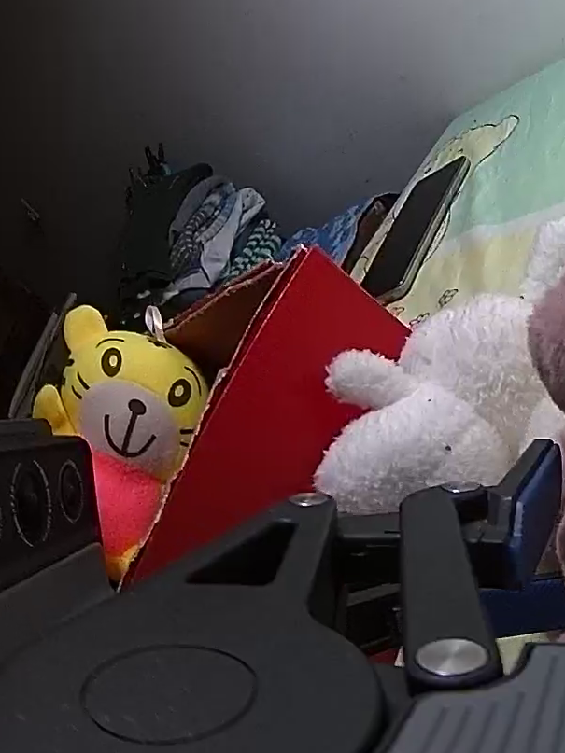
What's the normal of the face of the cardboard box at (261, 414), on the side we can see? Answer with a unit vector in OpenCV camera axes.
x=0.42, y=-0.10, z=-0.90

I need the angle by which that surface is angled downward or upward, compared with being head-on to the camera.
3° up

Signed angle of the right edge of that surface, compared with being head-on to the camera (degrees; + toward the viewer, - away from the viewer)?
-23

